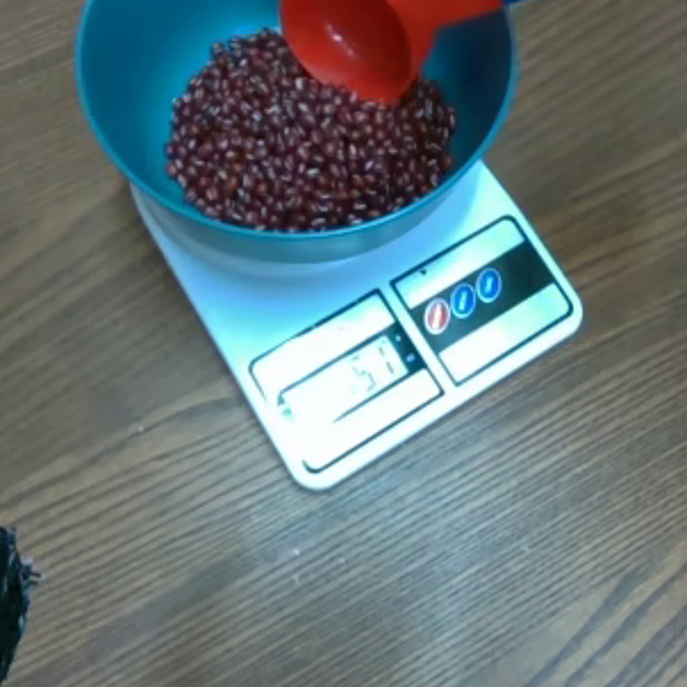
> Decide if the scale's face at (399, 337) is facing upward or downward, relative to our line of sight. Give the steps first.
Normal (right, down, forward): (0.04, -0.22, -0.98)
Result: Up
